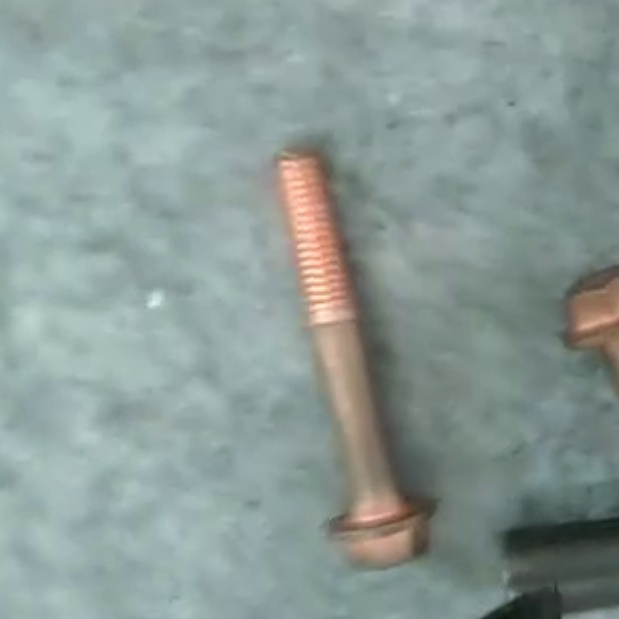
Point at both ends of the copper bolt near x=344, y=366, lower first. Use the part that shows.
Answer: x=388, y=565 and x=295, y=150
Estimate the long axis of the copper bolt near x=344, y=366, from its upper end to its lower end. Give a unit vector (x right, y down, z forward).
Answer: x=0.19, y=0.98, z=0.02
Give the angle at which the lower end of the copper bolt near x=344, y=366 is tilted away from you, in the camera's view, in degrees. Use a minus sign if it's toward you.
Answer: 5
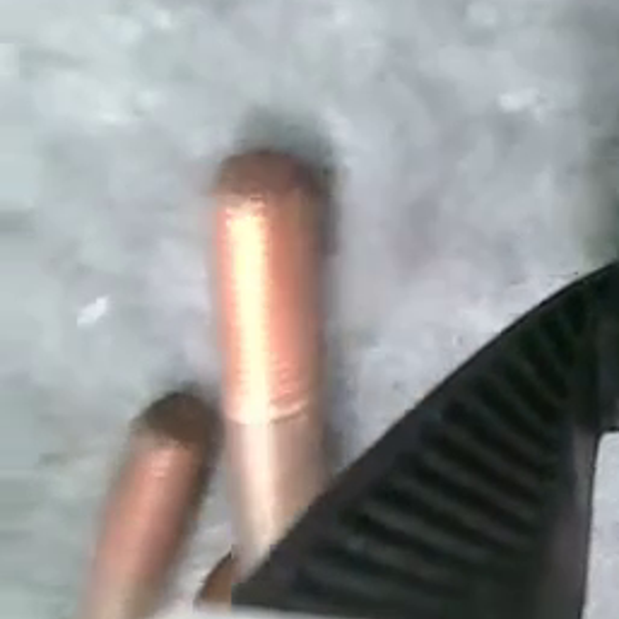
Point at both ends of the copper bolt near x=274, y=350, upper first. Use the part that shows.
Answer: x=264, y=152 and x=284, y=559
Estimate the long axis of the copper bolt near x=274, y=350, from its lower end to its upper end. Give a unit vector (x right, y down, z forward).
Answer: x=-0.04, y=-0.75, z=-0.66
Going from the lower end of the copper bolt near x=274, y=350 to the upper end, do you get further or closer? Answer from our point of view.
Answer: Closer.
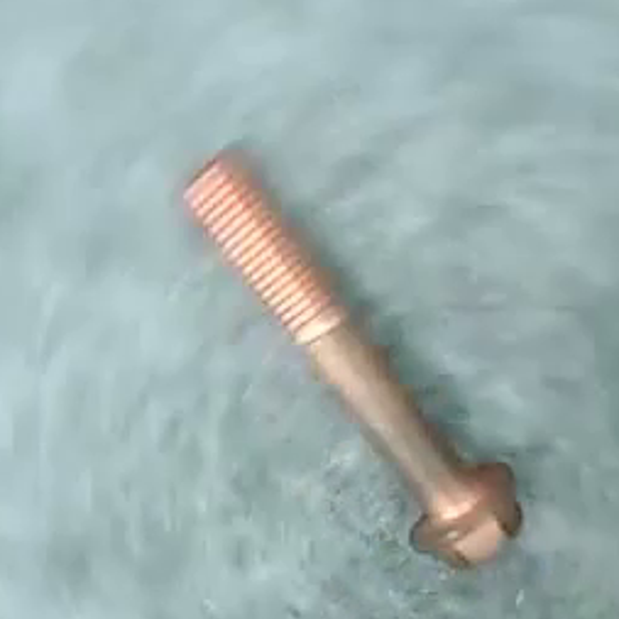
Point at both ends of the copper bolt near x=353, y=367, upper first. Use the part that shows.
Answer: x=200, y=168 and x=496, y=553
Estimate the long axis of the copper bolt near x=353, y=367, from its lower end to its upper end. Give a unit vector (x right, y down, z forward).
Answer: x=-0.61, y=-0.78, z=-0.14
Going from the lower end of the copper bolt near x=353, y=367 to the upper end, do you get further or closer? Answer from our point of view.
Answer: Closer.
